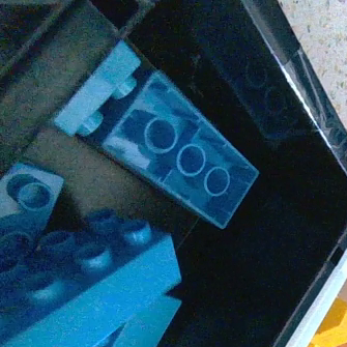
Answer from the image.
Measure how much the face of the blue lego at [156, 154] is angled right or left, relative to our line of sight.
25° right

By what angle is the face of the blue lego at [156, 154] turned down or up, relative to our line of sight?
11° down

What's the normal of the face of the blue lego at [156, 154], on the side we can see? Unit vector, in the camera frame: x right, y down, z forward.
(0.45, 0.21, -0.87)

